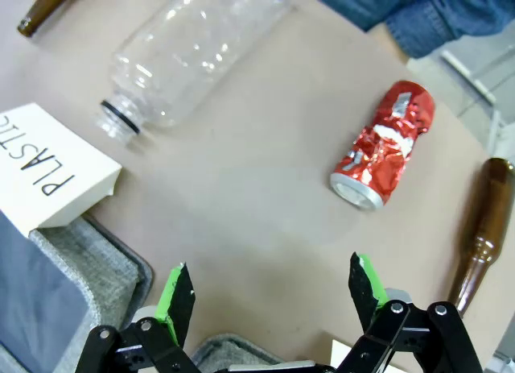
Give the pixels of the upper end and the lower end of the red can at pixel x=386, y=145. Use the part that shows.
x=422, y=86 and x=348, y=201
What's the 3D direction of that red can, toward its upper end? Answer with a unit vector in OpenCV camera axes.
x=0.62, y=-0.77, z=0.15
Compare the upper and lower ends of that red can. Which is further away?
upper
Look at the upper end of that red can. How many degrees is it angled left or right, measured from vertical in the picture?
right by 33°
